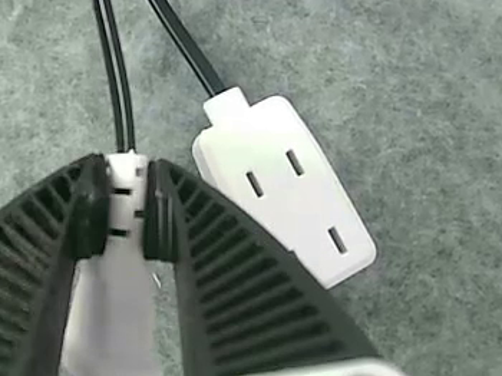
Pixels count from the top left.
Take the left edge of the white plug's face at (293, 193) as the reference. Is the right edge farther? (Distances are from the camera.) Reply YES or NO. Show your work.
Normal (right, down, forward): (0.19, -0.15, -0.97)
Result: YES
